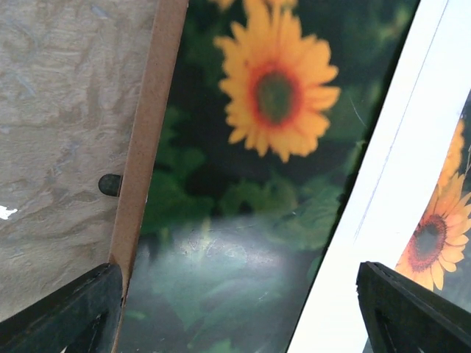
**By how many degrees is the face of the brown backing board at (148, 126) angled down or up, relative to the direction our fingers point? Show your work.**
Normal (right, down, forward): [0.29, 0.24, -0.93]
Fingers: [0.01, -0.43, 0.90]
Result: Up by 11°.

